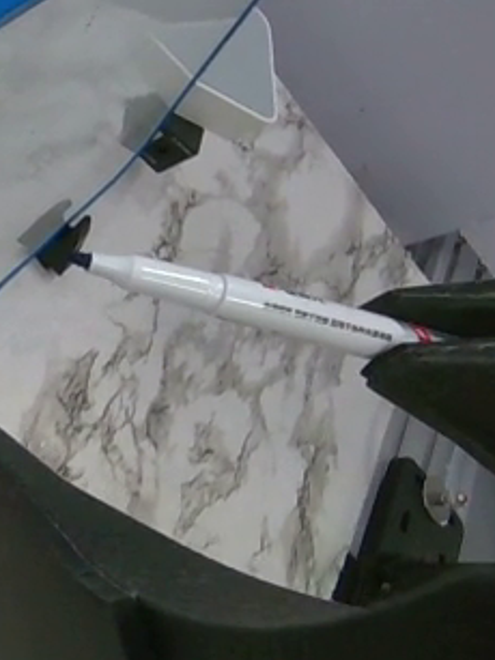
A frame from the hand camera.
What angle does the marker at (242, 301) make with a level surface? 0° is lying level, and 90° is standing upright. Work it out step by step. Ends: left (72, 256); right (443, 354)
Axis, right to left (right, down, forward): (-0.84, -0.24, -0.48)
Up: (0.81, -0.24, -0.54)
Result: 22 deg
